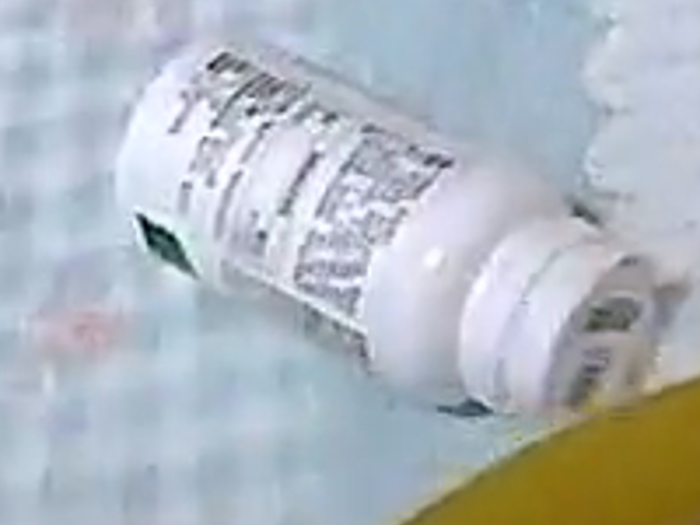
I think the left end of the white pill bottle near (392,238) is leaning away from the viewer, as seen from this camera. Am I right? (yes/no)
Yes.

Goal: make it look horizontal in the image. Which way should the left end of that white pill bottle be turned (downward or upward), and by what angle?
Turn it down by 28°.

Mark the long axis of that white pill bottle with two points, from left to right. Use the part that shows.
(138,103) and (648,374)

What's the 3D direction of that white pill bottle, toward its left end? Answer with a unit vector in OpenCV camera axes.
x=-0.80, y=-0.43, z=0.42

